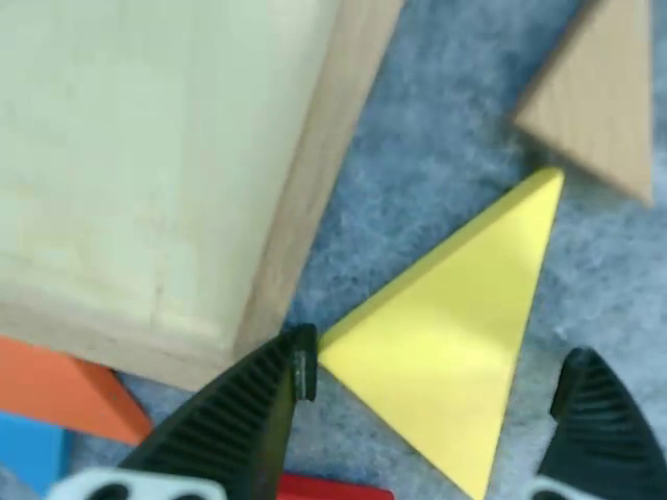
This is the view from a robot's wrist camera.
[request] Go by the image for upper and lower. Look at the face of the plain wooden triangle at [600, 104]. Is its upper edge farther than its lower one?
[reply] No
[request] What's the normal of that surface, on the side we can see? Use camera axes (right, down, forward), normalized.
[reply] [-0.05, 0.44, -0.90]
